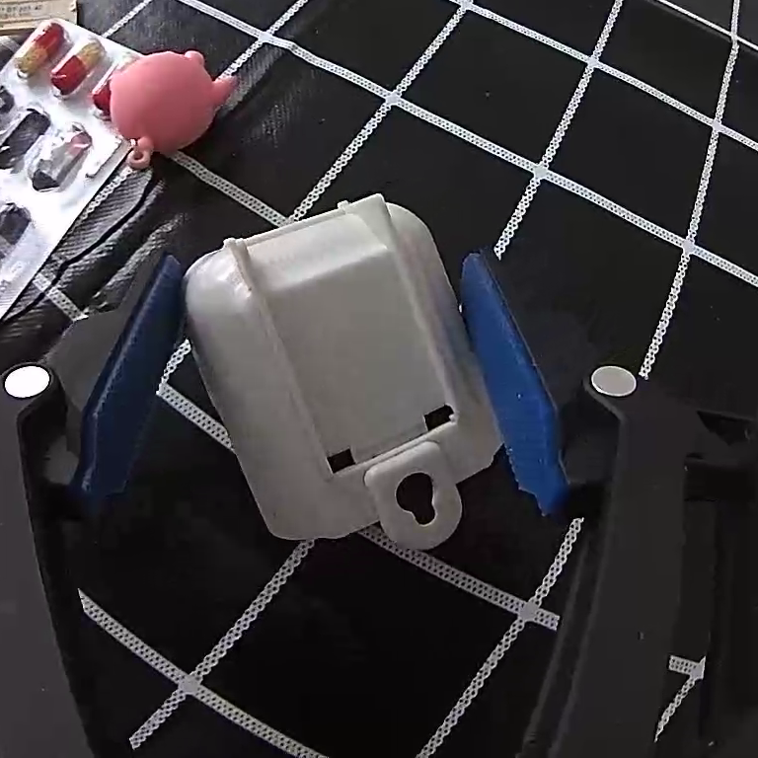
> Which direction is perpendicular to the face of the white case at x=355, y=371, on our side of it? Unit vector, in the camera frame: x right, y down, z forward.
(0.16, 0.08, -0.98)
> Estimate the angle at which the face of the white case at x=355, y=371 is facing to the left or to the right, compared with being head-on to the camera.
7 degrees to the right.
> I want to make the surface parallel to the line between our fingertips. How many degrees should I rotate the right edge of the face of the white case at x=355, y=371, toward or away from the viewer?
Turn it 5 degrees toward the viewer.
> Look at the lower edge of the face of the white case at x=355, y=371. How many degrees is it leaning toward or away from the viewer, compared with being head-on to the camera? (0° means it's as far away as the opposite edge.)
4 degrees away from the viewer.
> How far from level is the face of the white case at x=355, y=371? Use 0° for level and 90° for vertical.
19 degrees.
